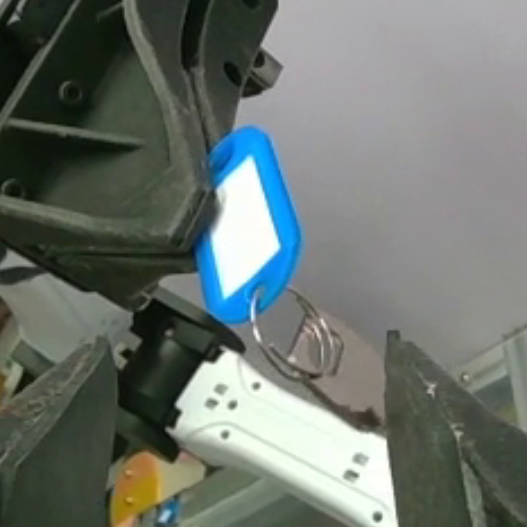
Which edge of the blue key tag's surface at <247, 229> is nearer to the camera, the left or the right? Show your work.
Normal (right, down, forward): (-0.68, -0.50, -0.53)
Result: The right edge.
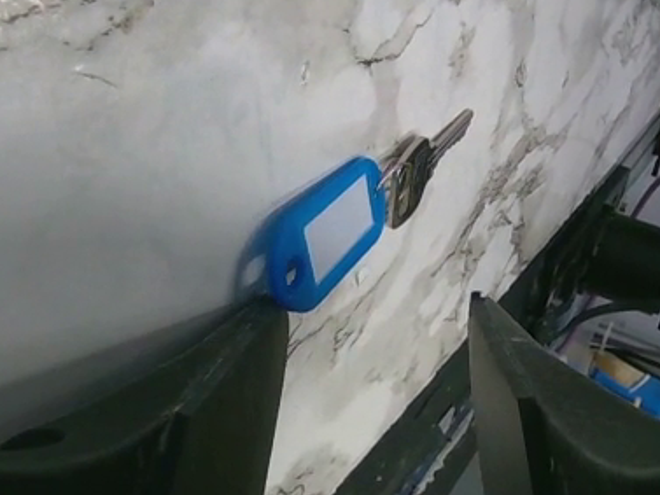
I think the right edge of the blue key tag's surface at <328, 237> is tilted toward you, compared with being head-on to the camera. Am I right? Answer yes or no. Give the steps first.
Normal (right, down, forward): (0.84, 0.16, -0.52)
Result: No.
